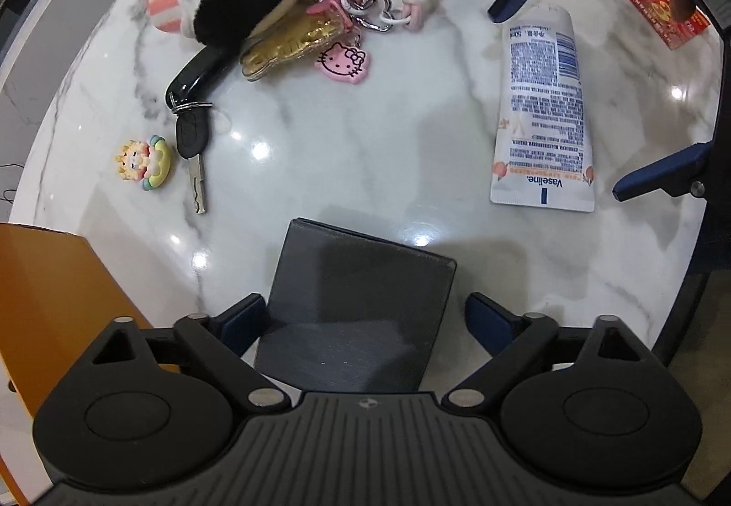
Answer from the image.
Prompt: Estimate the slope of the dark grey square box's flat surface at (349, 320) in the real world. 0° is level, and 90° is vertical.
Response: 1°

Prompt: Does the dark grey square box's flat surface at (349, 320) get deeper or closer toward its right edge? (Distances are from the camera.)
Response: closer

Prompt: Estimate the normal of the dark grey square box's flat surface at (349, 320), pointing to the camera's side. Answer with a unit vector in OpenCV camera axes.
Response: [-0.16, -0.02, -0.99]

